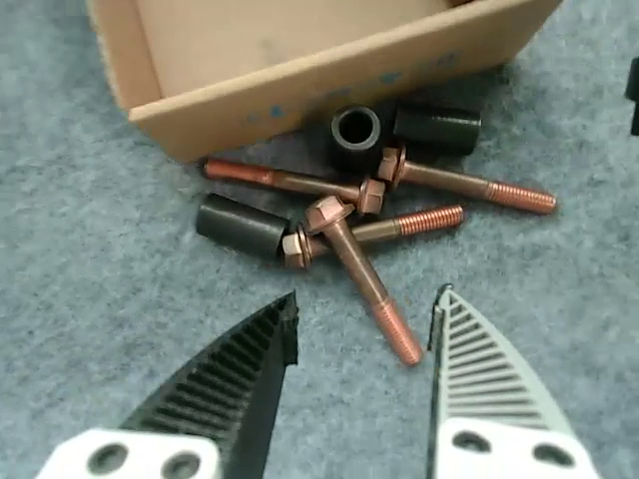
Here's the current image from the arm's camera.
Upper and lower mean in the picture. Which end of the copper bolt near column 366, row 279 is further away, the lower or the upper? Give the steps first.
Ends: lower column 415, row 364; upper column 319, row 200
Axis, upper to lower (right, down, forward): x=0.50, y=0.84, z=0.19
Result: The lower end.
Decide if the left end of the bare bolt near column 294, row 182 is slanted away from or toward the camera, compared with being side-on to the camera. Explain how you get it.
Ends: left column 203, row 165; right column 383, row 199
Axis, right to left (right, down, forward): x=-0.97, y=-0.20, z=0.14
Result: Away from the camera.
